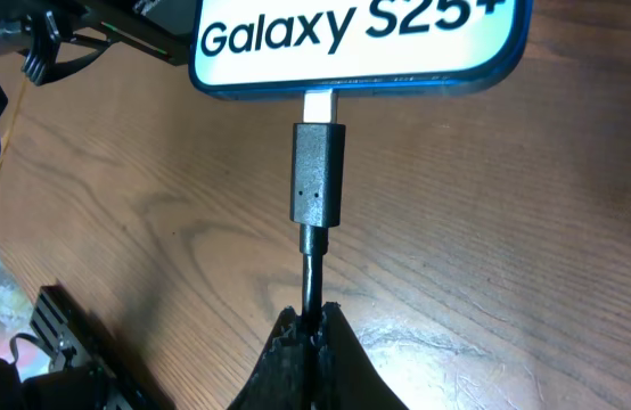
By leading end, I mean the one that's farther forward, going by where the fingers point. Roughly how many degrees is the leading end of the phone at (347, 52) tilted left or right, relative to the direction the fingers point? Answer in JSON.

{"direction": "left", "degrees": 68}

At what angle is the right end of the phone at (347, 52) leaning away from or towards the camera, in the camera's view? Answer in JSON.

{"direction": "towards", "degrees": 18}

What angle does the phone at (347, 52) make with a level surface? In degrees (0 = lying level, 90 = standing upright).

14 degrees.

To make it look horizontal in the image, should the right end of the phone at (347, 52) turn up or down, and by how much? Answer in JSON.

{"turn": "none", "degrees": 0}

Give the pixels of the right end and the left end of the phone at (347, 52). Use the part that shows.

(523, 54) and (187, 52)

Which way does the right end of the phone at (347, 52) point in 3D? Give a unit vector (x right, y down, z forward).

[0.94, 0.15, -0.31]

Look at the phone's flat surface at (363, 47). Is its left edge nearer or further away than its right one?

Further away.

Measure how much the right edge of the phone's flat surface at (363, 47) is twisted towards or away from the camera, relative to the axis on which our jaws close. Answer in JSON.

{"direction": "towards", "degrees": 21}

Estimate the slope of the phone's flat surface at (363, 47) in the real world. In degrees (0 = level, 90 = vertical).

16 degrees.

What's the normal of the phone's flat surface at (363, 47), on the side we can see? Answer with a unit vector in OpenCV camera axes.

[-0.32, 0.01, -0.95]

